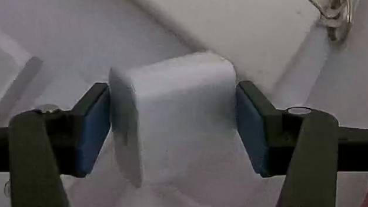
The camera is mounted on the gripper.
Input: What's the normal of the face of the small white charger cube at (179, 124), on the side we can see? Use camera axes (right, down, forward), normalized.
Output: [0.33, 0.43, -0.84]
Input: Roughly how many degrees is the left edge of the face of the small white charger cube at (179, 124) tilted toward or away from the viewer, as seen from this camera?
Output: Toward the viewer by 21 deg
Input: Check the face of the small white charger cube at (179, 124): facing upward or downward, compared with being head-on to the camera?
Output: Downward
